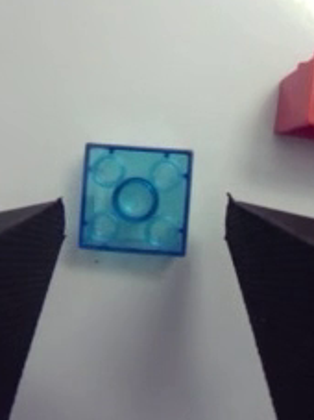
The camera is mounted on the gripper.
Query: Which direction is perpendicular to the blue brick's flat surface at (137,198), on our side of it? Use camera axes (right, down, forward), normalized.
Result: [0.02, 0.11, -0.99]
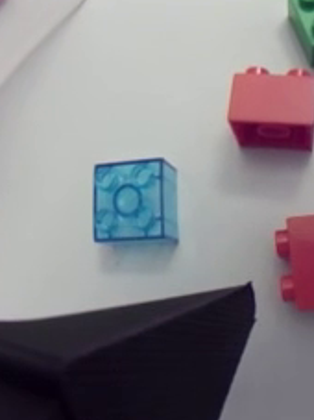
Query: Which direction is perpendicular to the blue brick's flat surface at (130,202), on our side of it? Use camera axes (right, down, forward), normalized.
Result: [-0.32, -0.13, -0.94]
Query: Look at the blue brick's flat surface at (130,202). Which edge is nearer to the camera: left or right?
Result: right
